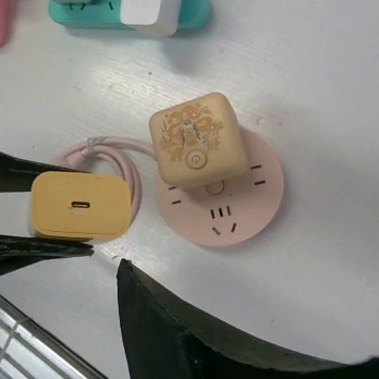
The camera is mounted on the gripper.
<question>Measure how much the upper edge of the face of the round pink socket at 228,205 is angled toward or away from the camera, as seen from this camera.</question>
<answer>Away from the camera by 1°.</answer>
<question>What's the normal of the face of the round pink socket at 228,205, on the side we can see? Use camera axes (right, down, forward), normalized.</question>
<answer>(-0.19, -0.04, -0.98)</answer>
